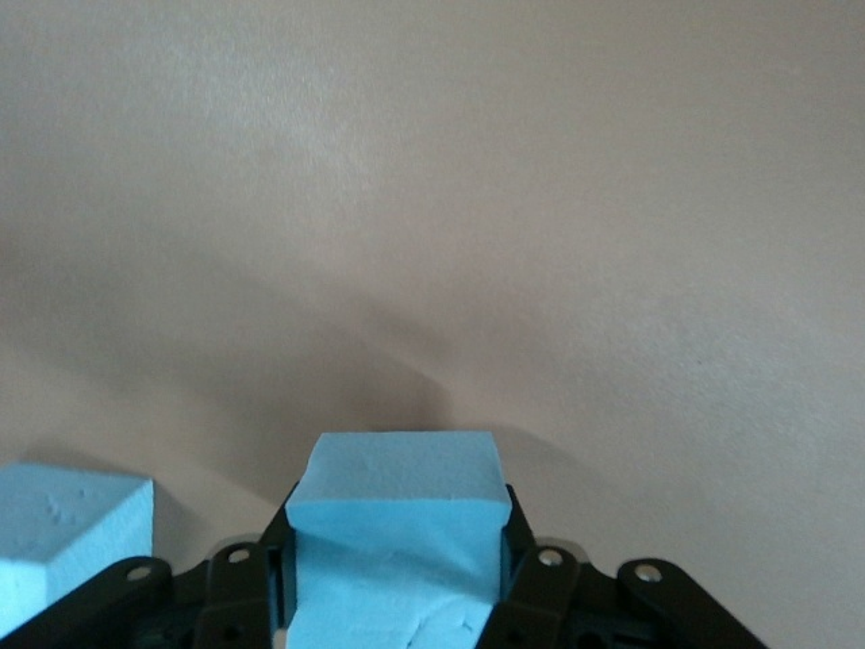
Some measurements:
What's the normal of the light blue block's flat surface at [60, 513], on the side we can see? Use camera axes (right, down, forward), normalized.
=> (0.12, -0.97, -0.19)
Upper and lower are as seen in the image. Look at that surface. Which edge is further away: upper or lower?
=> the upper edge
